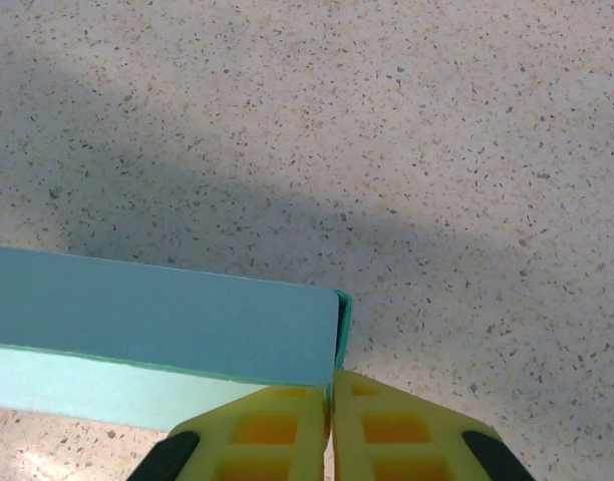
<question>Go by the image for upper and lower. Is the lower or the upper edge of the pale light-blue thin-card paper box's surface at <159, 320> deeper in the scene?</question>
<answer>The upper edge.</answer>
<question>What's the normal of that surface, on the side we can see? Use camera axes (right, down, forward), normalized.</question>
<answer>(0.04, -0.66, -0.75)</answer>
